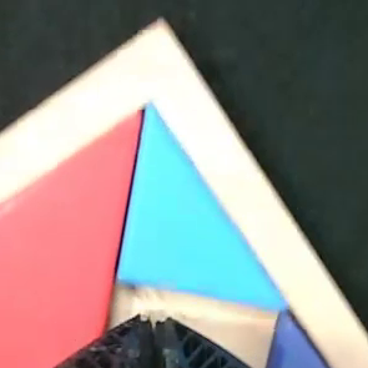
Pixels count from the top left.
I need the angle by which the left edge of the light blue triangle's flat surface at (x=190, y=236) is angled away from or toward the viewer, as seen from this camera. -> 3 deg toward
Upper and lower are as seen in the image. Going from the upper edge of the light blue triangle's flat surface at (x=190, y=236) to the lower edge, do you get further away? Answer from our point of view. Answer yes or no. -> yes
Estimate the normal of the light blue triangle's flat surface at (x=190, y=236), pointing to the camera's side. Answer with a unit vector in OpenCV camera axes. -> (0.04, 0.14, -0.99)
